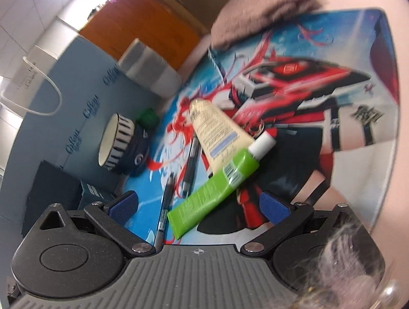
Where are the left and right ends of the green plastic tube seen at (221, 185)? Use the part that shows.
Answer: (169, 232) and (269, 135)
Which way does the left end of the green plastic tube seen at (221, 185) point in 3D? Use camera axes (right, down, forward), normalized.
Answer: (-0.62, 0.70, 0.36)
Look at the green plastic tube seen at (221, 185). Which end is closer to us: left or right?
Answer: The right end
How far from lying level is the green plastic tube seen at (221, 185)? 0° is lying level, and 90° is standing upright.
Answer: 7°
